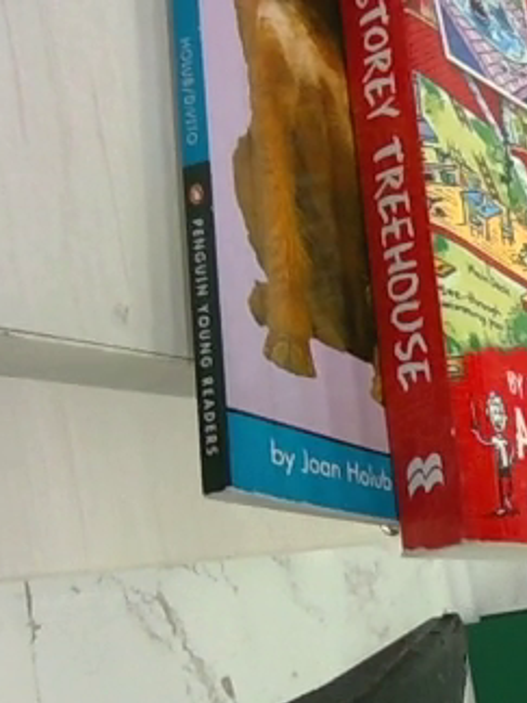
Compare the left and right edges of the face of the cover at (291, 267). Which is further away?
Right
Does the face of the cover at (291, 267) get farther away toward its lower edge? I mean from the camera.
No
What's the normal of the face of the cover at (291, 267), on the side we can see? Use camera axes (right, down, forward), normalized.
[0.69, -0.29, -0.67]
